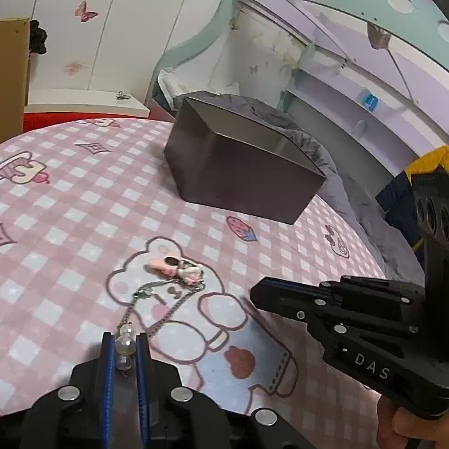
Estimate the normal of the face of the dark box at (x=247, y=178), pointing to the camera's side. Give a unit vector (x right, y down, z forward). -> [0.30, 0.69, -0.66]
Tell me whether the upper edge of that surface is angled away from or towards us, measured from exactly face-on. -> Towards
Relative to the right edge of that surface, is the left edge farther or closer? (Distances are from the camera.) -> Closer
